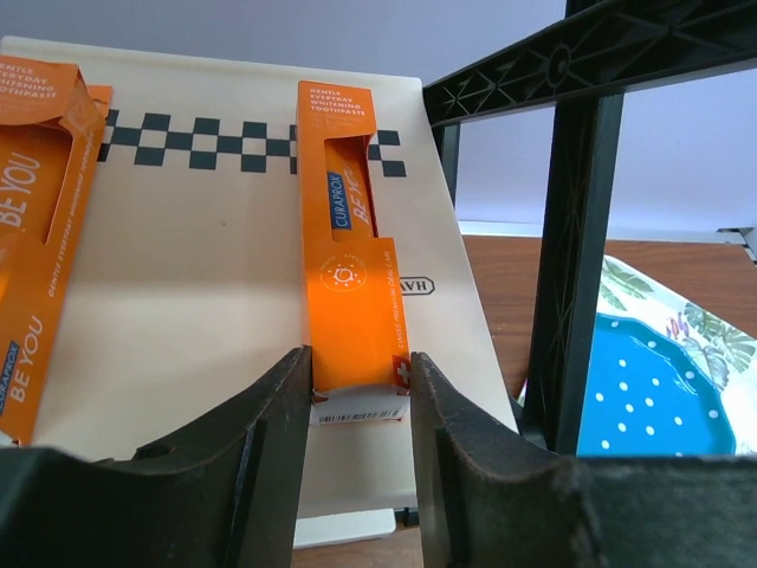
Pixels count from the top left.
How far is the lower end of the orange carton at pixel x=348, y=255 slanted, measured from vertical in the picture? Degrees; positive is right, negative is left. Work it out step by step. Ends: lower x=370, y=421; upper x=325, y=80
Result: 7
